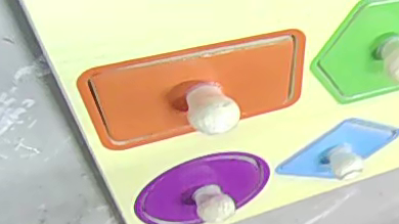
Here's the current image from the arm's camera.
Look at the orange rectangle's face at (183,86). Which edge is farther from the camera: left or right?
the right edge
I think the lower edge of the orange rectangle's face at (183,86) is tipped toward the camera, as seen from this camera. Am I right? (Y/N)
N
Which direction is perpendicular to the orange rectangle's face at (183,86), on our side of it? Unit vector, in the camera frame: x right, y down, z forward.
x=0.37, y=0.76, z=-0.54
